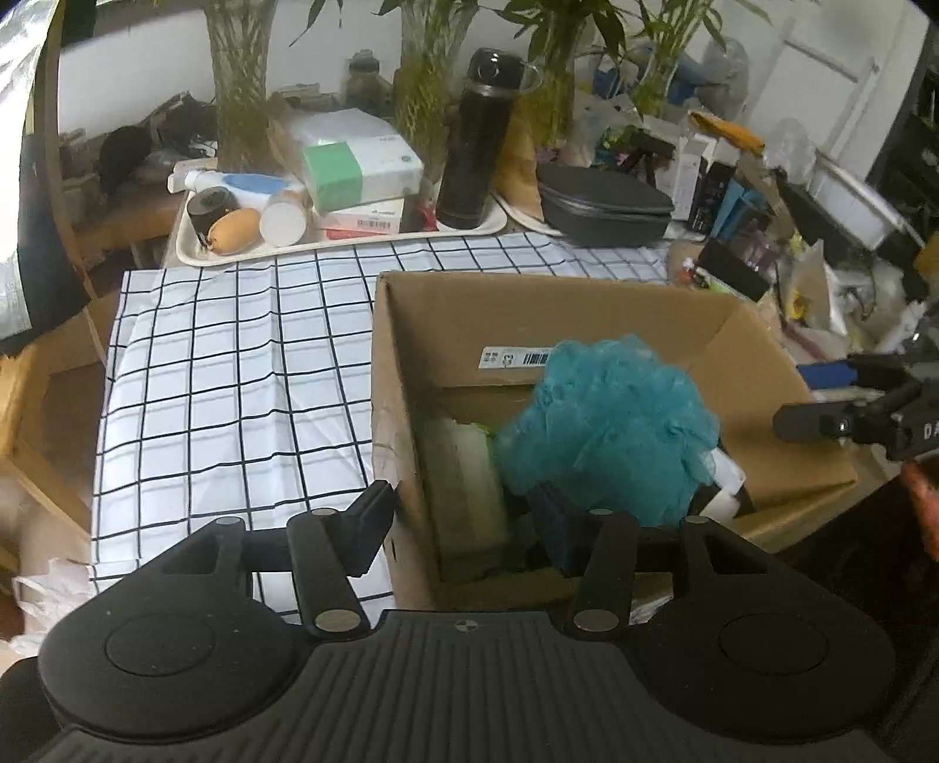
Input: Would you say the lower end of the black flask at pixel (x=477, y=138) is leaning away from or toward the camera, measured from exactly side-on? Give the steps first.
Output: Ends: lower (x=456, y=228); upper (x=500, y=50)
Axis, upper to lower (right, down, forward): x=-0.21, y=0.61, z=0.76
Result: away
